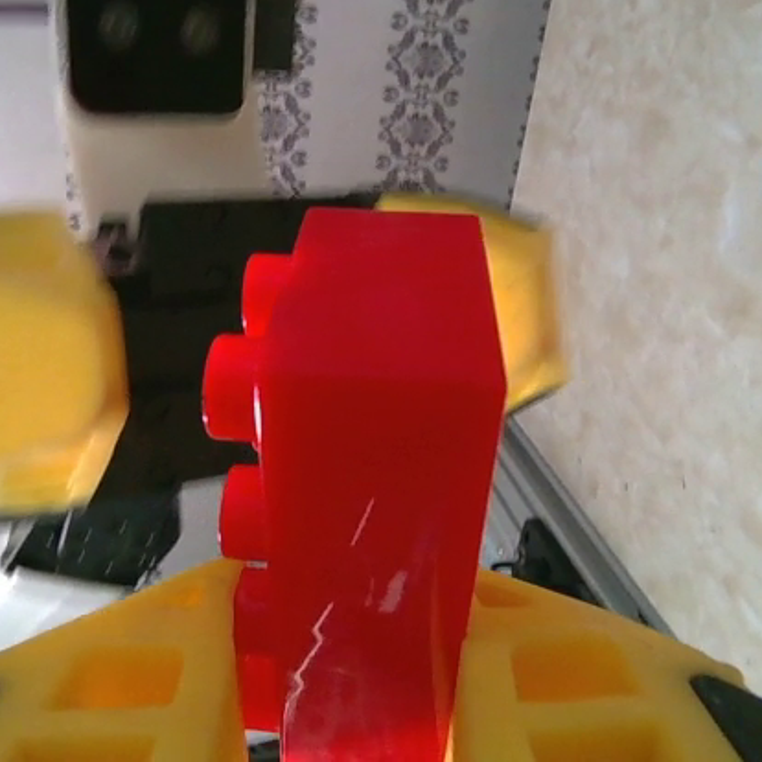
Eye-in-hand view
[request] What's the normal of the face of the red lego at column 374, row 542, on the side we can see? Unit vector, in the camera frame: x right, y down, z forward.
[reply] [-0.03, 0.54, -0.84]
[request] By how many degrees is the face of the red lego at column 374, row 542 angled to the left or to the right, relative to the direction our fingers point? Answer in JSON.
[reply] {"direction": "left", "degrees": 6}
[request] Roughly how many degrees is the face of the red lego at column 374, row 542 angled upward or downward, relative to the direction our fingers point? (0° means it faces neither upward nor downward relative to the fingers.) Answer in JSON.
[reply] {"direction": "down", "degrees": 3}
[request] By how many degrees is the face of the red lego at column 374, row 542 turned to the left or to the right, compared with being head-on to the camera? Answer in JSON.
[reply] {"direction": "left", "degrees": 4}
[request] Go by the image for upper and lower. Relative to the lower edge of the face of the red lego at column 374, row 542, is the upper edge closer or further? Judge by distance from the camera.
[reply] closer
